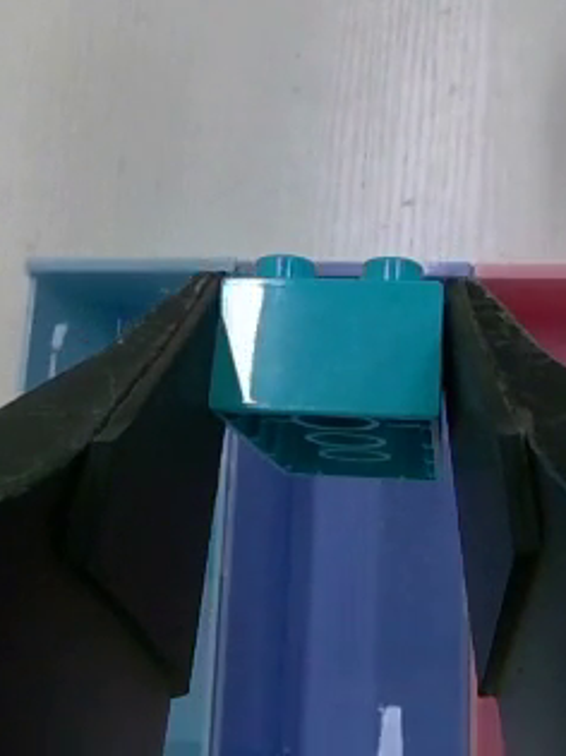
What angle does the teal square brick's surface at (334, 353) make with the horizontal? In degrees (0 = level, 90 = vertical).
10 degrees.
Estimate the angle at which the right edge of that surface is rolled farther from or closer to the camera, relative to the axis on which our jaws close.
Closer to the camera by 6 degrees.
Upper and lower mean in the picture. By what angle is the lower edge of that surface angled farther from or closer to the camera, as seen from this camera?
Closer to the camera by 13 degrees.
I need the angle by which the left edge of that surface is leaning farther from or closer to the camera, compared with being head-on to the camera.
Farther from the camera by 8 degrees.
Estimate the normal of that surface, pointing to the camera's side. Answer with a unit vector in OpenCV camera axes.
[-0.19, -0.20, -0.96]
